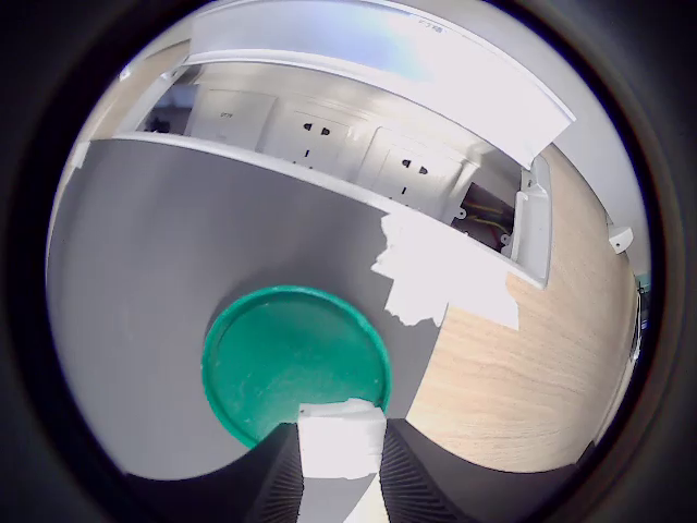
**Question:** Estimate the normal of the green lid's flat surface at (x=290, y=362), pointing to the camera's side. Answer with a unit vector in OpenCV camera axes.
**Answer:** x=0.13, y=-0.14, z=-0.98

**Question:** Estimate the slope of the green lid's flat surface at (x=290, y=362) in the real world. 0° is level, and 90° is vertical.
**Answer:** 1 deg

